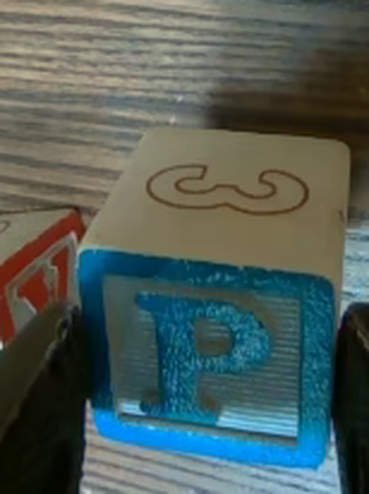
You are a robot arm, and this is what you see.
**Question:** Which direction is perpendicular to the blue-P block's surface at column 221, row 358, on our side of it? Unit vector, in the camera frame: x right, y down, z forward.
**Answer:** [-0.21, 0.51, -0.83]

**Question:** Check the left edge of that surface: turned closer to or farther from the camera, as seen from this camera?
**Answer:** Farther

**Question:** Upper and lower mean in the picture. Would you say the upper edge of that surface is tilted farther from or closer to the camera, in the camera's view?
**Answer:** Closer

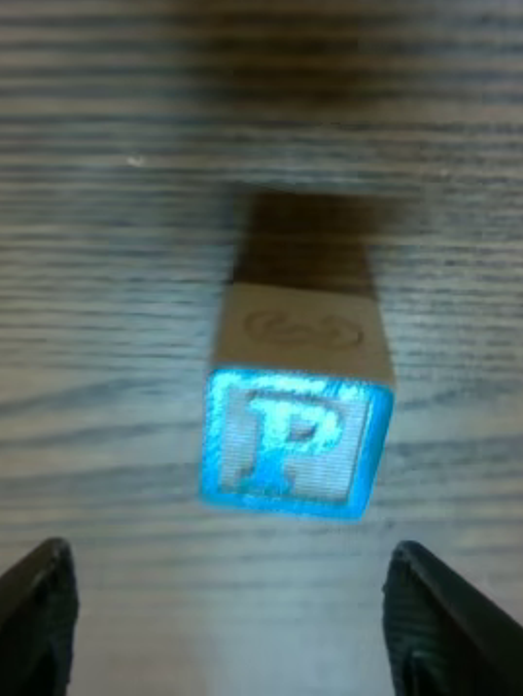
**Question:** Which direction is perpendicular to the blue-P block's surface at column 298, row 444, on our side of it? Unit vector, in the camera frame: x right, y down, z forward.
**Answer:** [-0.07, 0.49, -0.87]

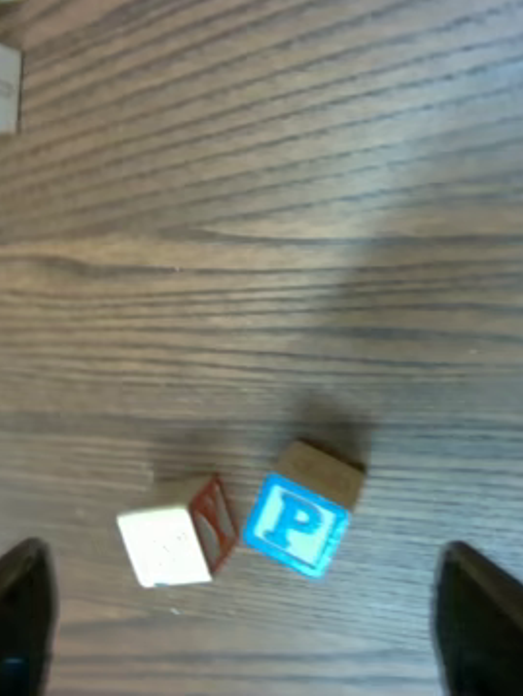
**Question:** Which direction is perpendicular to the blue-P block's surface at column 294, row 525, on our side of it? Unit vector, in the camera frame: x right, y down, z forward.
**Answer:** [-0.36, 0.15, -0.92]

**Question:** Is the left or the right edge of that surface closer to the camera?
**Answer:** Right

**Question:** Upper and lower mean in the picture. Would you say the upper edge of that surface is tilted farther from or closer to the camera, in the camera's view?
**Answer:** Closer

